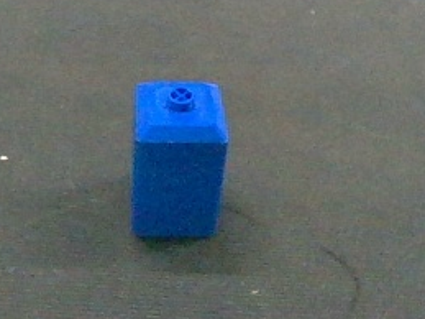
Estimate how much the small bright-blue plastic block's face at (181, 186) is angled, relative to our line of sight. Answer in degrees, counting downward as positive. 45
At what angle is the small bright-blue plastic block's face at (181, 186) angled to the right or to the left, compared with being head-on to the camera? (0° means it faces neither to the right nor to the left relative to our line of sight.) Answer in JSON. {"direction": "right", "degrees": 5}
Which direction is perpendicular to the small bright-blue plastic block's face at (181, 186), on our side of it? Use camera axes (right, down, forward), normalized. (0.10, 0.68, -0.73)
